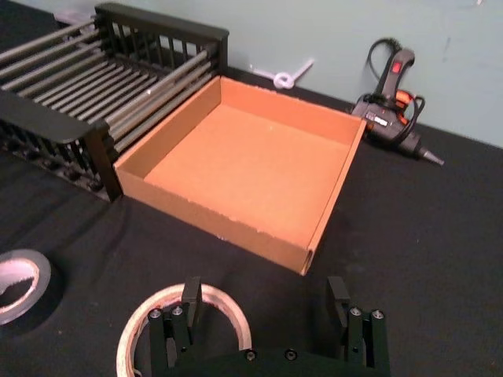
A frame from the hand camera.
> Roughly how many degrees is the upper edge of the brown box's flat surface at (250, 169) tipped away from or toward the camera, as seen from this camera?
away by 47 degrees
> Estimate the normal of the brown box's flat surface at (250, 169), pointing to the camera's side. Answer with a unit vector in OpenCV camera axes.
x=0.04, y=-0.68, z=-0.73
